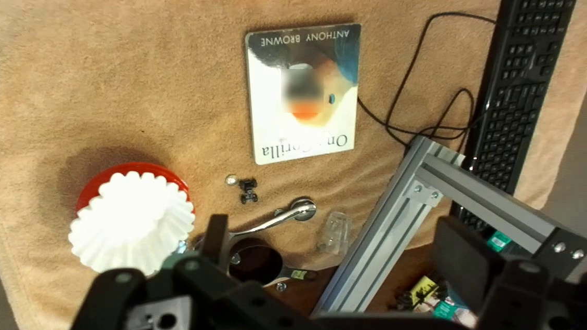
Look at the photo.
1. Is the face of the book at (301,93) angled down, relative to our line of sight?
Yes.
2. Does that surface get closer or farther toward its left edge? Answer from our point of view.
Closer.
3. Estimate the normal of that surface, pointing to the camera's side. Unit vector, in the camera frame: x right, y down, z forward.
x=0.34, y=0.40, z=-0.85
